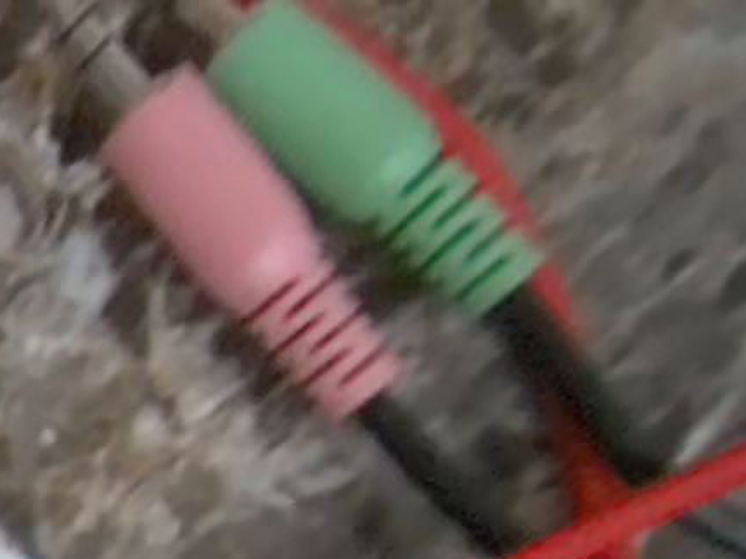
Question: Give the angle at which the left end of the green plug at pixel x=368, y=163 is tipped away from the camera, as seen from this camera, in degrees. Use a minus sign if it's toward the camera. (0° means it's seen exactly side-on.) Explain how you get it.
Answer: Ends: left x=226, y=40; right x=515, y=291
Axis, right to left (right, down, forward): [-0.71, -0.70, -0.08]
Result: -2

